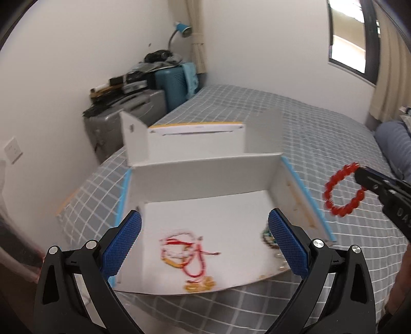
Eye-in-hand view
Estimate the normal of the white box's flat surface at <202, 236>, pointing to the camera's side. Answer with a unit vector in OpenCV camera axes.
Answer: [0.02, -0.74, -0.67]
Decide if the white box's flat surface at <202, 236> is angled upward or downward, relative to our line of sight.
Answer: Up.
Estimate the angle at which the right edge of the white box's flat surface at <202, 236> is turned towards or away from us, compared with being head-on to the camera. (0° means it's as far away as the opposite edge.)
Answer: 0°.
